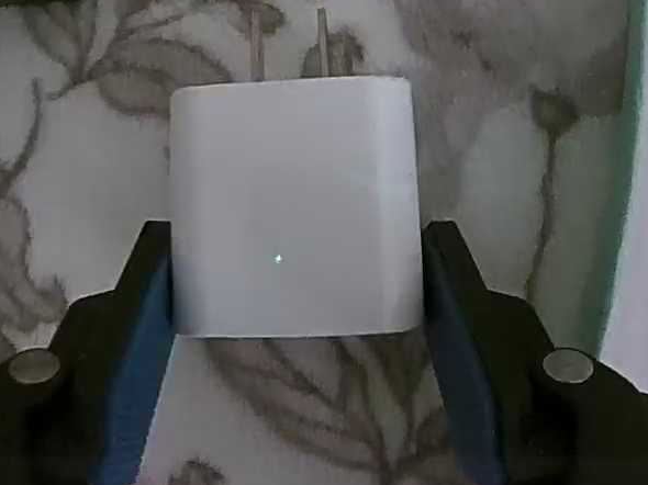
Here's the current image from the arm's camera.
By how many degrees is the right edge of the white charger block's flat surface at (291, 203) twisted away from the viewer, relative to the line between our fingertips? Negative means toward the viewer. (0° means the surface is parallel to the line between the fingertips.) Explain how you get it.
Normal (right, down, forward): x=0.03, y=0.06, z=-1.00
Line between the fingertips: x=1.00, y=0.00, z=0.05
Result: -1
